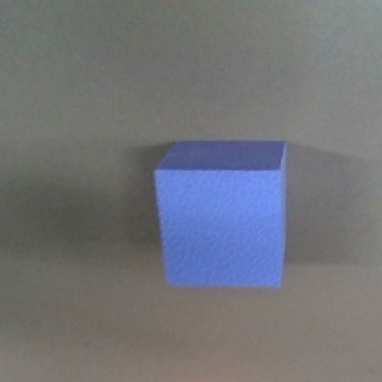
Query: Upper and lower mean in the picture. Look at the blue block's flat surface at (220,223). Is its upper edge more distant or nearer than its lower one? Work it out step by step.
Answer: Normal (right, down, forward): x=-0.19, y=0.29, z=-0.94
Result: nearer
